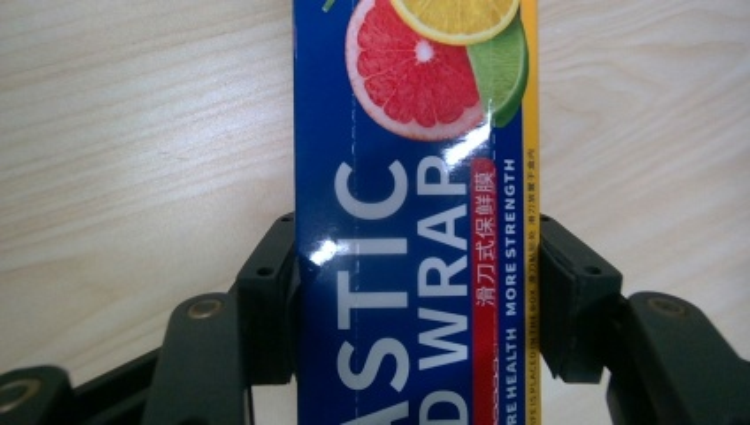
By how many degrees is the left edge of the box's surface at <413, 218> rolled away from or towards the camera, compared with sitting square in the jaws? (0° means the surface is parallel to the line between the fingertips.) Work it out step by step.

Normal (right, down, forward): (0.04, -0.01, -1.00)
Line between the fingertips: (1.00, 0.00, 0.00)
Result: 2 deg towards.

